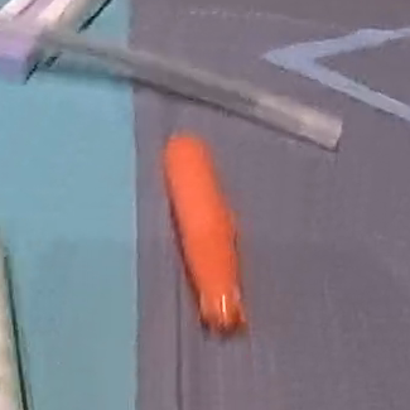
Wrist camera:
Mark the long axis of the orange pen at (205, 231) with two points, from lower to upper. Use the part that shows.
(227, 332) and (179, 132)
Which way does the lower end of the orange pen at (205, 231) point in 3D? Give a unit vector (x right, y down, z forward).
(0.16, 0.69, -0.70)
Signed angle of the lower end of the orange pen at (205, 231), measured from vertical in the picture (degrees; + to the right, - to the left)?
14
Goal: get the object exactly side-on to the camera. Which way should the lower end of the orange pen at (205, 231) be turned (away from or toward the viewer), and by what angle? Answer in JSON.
{"turn": "away", "degrees": 44}
